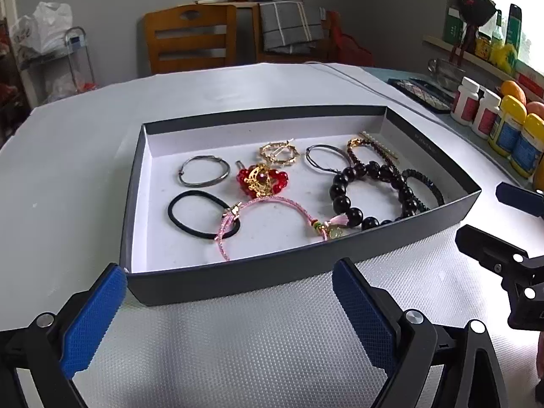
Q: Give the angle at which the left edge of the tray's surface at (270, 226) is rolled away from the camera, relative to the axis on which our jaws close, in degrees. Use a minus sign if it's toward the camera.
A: 3
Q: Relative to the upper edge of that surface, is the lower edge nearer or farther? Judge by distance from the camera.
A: Nearer.
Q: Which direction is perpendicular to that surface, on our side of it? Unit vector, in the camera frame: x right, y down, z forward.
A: (0.08, -0.71, -0.70)
